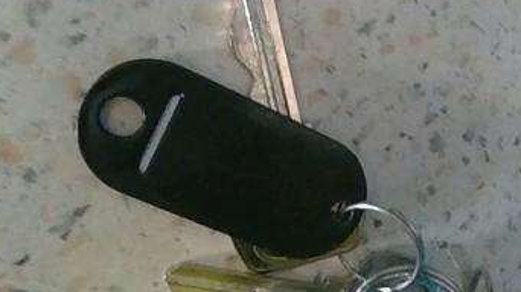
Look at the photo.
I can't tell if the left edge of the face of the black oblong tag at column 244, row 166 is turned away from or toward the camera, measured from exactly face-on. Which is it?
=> Toward the camera.
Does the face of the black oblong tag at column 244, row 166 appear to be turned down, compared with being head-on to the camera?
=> Yes.
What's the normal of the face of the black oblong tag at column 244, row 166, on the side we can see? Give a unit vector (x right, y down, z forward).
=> (0.20, 0.14, -0.97)
